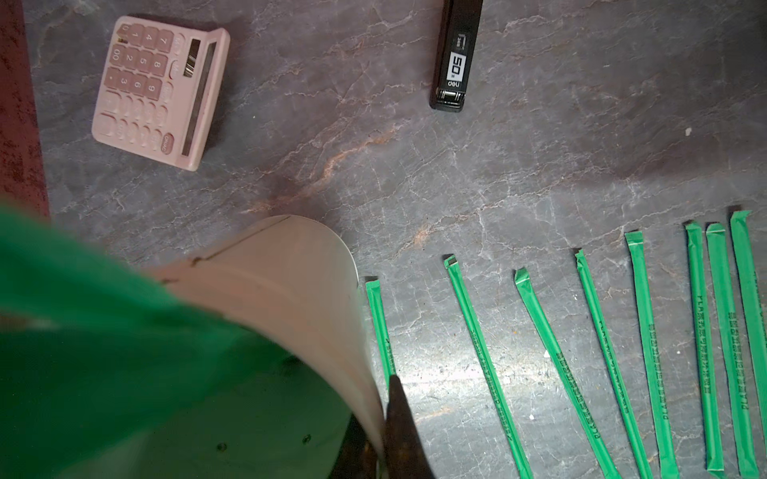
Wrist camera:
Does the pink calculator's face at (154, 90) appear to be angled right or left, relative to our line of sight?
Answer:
left
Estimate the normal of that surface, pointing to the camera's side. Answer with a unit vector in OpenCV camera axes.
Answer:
[-0.17, -0.01, -0.99]
